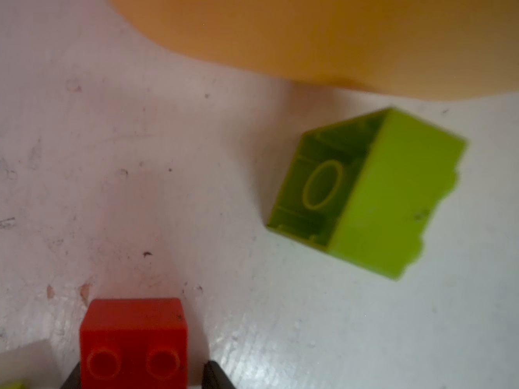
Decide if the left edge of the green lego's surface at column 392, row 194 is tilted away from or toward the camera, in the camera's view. toward
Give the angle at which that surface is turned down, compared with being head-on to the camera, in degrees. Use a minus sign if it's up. 6
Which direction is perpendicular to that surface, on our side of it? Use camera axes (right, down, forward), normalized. [0.37, 0.05, -0.93]
